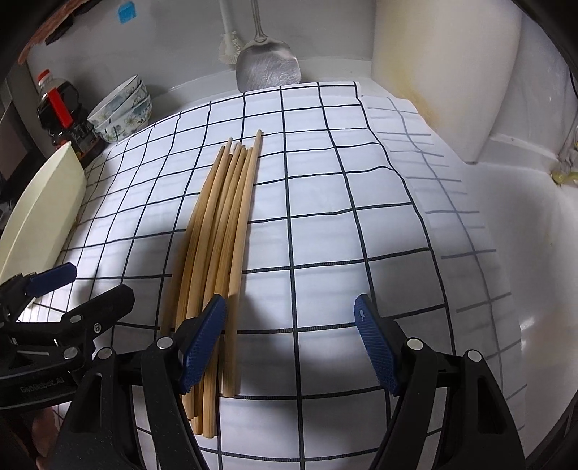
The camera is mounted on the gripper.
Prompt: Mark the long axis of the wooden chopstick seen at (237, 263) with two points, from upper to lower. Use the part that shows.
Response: (259, 129) and (228, 397)

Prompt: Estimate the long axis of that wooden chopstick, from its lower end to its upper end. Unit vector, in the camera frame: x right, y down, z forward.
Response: x=0.01, y=-0.85, z=0.53

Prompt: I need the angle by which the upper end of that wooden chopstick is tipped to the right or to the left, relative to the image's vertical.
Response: Right by 7 degrees

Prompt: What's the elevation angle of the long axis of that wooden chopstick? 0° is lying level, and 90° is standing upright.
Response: 1 degree

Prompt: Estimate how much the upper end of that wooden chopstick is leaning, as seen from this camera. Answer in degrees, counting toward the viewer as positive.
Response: -36

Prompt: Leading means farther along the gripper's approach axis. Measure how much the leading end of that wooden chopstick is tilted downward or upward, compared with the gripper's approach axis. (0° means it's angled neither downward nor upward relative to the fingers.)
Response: Up by 46 degrees

